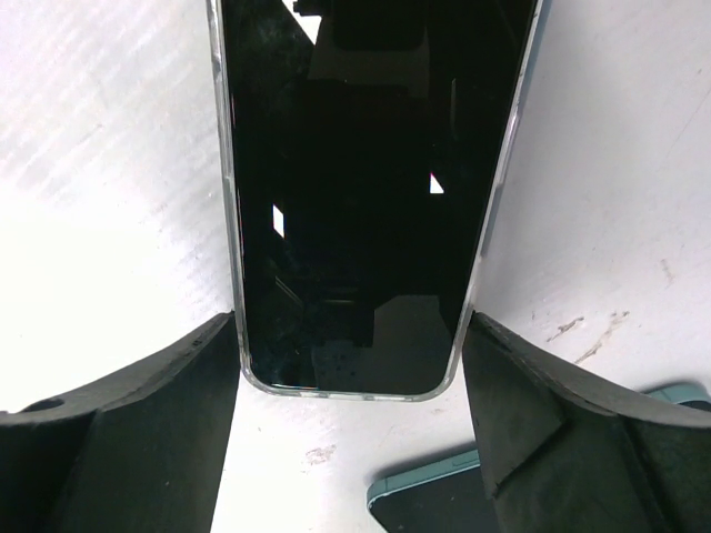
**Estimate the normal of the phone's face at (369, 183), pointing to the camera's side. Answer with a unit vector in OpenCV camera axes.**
x=-0.02, y=0.49, z=-0.87

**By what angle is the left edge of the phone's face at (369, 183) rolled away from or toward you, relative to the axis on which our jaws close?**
Away from me by 1 degree

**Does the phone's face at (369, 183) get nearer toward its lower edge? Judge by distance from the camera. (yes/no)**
No

